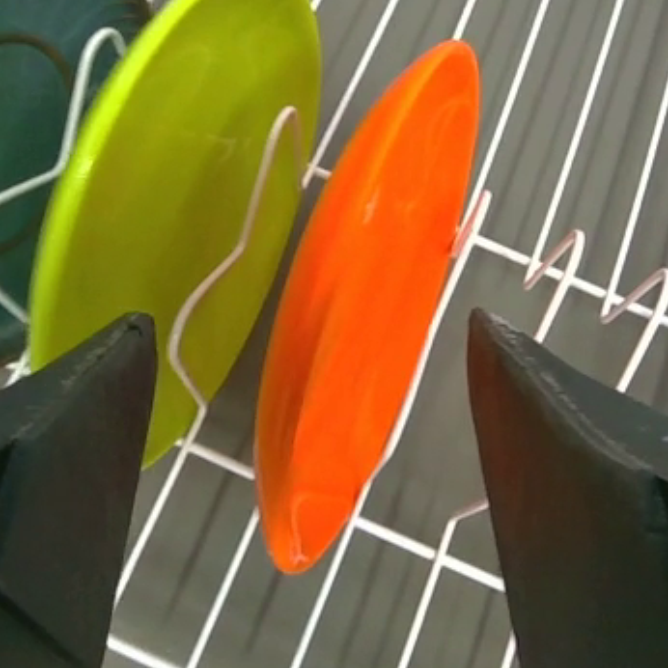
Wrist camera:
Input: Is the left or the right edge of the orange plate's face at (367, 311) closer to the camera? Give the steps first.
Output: Normal (right, down, forward): (0.90, 0.33, -0.27)
Result: the left edge
